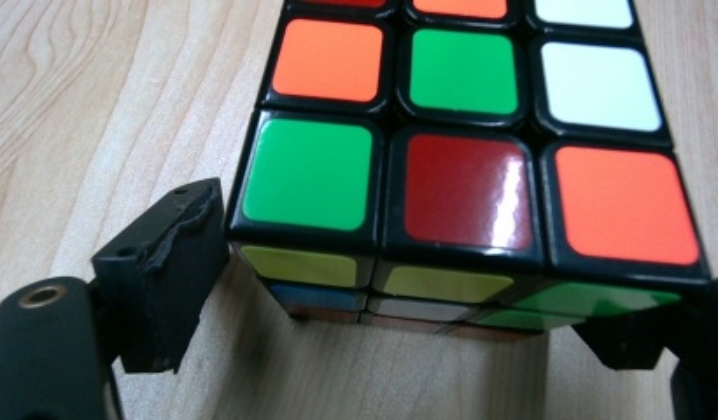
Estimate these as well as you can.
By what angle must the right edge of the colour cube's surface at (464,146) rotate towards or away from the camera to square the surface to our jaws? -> turn it towards the camera by 1 deg
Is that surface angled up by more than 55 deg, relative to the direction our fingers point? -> no
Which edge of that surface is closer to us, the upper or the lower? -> the lower edge
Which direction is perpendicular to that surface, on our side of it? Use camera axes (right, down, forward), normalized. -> (0.04, -0.38, -0.93)
